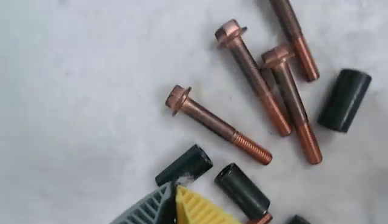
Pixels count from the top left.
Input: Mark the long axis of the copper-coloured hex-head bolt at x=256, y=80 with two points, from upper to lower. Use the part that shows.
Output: x=223, y=24 and x=288, y=134
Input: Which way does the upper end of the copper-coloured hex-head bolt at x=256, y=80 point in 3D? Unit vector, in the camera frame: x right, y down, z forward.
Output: (-0.54, -0.84, -0.03)
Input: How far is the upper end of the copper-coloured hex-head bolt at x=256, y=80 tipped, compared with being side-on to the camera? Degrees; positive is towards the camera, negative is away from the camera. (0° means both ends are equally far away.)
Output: 3
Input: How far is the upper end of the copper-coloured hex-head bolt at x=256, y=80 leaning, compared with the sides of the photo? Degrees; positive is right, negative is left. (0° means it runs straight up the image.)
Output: -30
